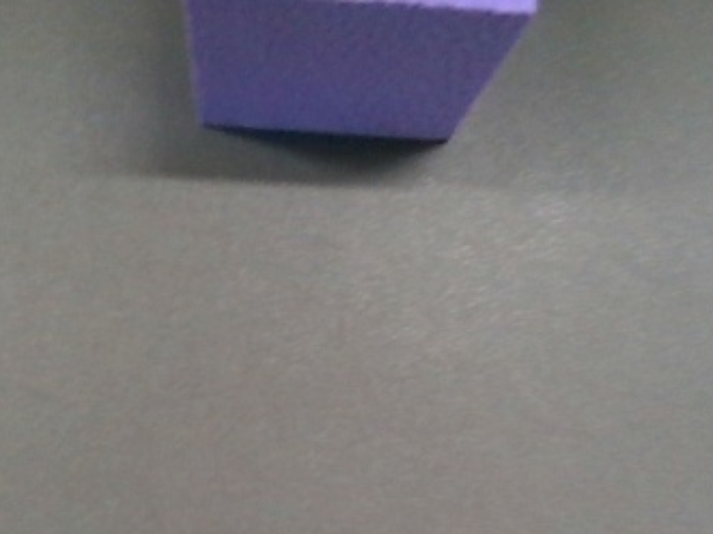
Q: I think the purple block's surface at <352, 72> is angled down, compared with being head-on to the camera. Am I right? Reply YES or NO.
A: YES
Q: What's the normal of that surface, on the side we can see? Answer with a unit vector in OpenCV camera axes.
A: [-0.02, 0.97, -0.24]
